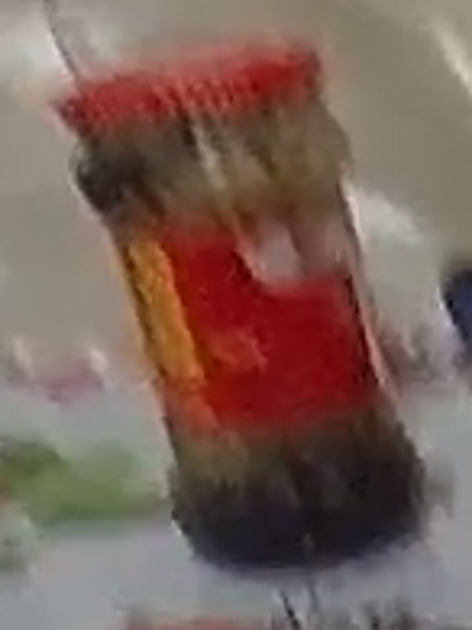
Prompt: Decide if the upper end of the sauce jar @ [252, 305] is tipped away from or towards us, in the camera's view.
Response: towards

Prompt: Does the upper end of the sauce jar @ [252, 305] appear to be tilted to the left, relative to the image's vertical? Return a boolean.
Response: true

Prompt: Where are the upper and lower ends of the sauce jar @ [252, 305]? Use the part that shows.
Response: [191, 49] and [303, 567]

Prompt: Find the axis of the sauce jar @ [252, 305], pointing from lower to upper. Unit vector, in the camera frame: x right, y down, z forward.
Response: [-0.16, -0.95, -0.25]

